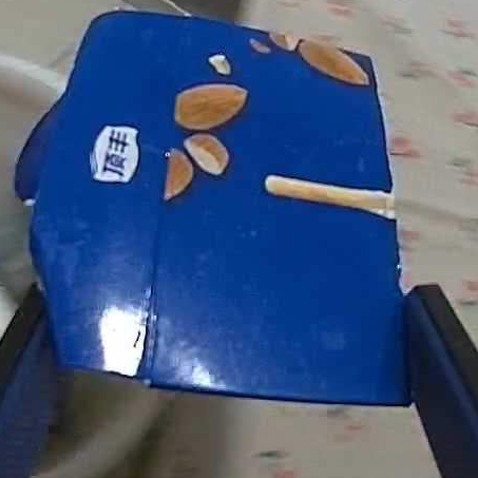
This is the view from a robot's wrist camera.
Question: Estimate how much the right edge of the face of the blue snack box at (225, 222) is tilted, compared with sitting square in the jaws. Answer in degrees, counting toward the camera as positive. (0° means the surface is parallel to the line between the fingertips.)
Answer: -12

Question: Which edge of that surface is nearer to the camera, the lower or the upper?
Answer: the lower edge

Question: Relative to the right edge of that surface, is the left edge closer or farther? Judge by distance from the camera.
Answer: closer

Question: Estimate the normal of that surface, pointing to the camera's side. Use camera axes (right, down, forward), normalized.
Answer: x=0.22, y=-0.41, z=-0.88

